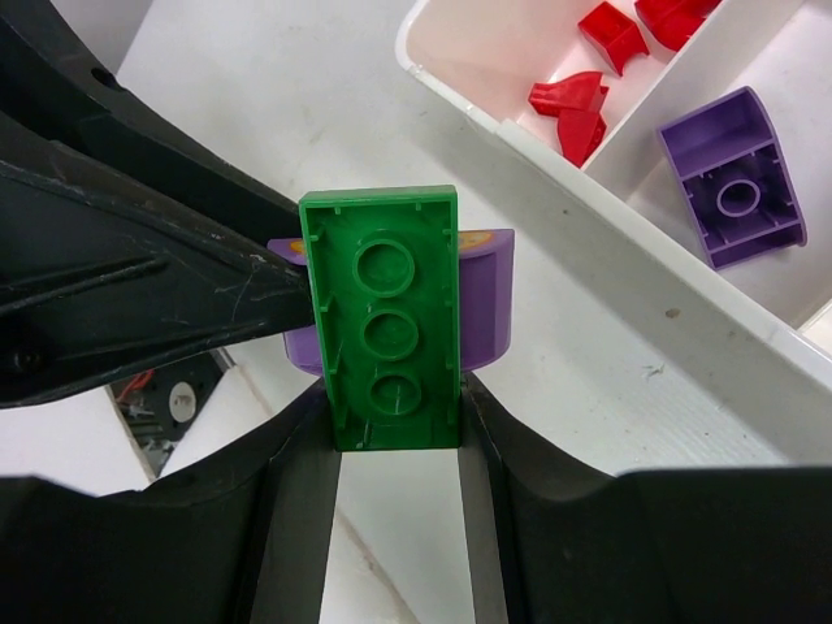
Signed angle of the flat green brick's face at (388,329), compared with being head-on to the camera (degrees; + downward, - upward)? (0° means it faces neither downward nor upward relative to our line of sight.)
23
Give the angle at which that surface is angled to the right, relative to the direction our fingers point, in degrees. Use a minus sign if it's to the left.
3
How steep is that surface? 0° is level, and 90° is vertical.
43 degrees
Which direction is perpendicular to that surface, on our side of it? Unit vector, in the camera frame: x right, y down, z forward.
[0.04, 0.36, -0.93]
